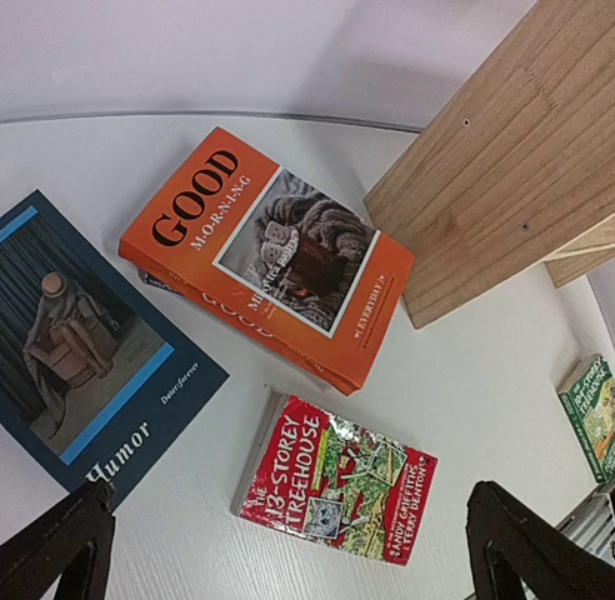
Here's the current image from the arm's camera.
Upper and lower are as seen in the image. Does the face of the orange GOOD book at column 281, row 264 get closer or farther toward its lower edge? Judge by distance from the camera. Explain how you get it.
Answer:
Normal (right, down, forward): x=0.36, y=-0.29, z=-0.89
Result: Closer.
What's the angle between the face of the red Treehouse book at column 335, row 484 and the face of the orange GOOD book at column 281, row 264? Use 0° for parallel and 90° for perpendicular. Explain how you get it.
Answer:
Normal (right, down, forward): x=0.39, y=-0.34, z=-0.86
Other normal: x=0.36, y=-0.29, z=-0.89
Result: 3°.
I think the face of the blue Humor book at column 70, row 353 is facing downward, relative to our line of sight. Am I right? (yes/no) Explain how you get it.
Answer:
Normal (right, down, forward): x=0.39, y=-0.37, z=-0.85
Result: No.
